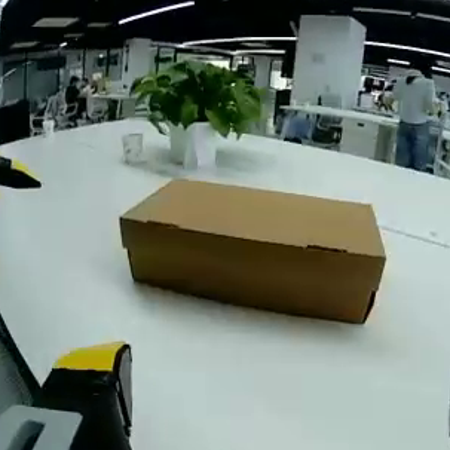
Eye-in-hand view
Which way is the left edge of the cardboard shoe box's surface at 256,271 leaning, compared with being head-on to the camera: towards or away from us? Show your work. Normal (right, down, forward): x=-0.32, y=0.42, z=-0.85
Result: Away.
